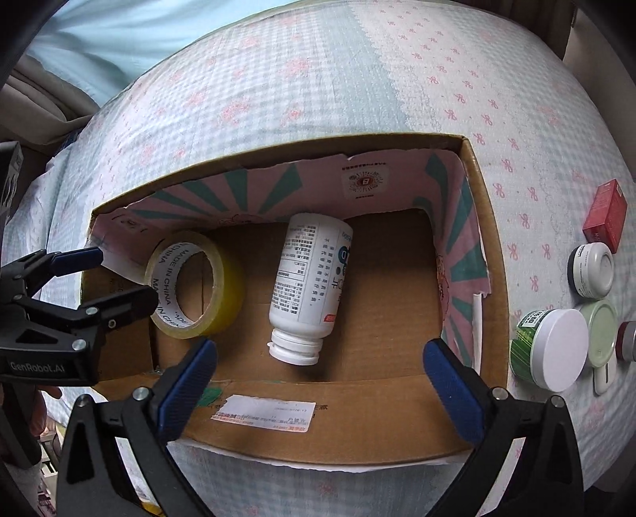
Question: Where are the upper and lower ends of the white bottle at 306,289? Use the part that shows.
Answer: 320,214 and 293,364

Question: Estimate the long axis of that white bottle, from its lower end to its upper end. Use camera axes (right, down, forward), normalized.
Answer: x=0.18, y=-0.98, z=0.11

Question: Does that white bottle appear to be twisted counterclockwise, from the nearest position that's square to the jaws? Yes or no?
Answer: No

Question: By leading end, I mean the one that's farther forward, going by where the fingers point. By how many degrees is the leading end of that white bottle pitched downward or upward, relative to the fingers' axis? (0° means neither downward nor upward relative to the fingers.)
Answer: 72° upward

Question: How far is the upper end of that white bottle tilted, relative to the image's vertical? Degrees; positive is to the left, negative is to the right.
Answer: -10

